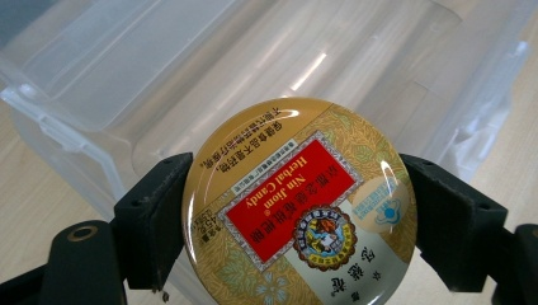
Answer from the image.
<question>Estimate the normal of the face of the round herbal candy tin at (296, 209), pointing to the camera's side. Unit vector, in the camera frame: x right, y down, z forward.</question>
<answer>[0.01, -0.21, -0.98]</answer>
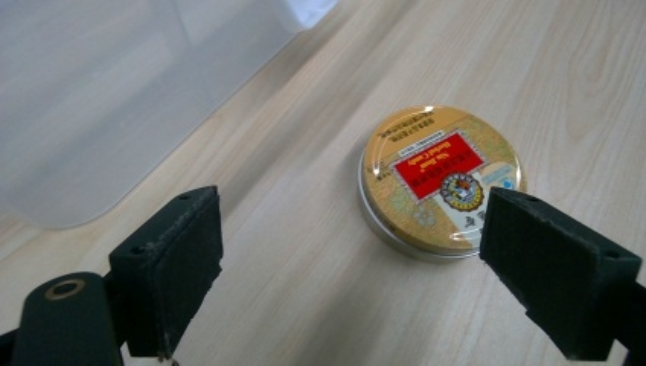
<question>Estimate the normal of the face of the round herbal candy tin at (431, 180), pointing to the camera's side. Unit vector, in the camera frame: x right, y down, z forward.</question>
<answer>[0.02, -0.45, -0.89]</answer>
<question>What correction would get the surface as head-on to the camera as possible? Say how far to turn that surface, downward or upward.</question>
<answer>turn it 28 degrees downward</answer>
